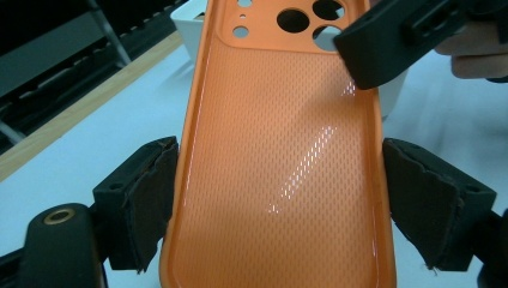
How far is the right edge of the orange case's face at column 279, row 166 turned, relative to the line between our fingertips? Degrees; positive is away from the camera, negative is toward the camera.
0

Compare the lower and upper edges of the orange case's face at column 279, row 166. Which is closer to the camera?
lower

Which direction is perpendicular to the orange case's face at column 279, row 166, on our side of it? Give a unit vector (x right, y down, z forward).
[-0.01, -0.33, -0.95]

